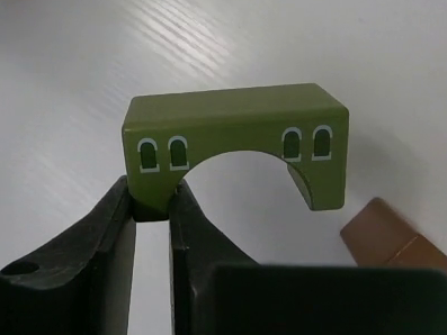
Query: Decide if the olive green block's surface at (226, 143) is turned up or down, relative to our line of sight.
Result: down
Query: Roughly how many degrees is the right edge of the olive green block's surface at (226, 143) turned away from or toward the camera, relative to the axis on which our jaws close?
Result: 1 degree toward
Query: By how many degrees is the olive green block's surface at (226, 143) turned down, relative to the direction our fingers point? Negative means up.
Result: -32
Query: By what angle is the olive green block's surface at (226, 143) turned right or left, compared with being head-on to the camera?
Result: 6 degrees right
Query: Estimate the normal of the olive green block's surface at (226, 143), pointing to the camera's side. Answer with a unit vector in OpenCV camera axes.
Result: (0.09, 0.39, -0.92)
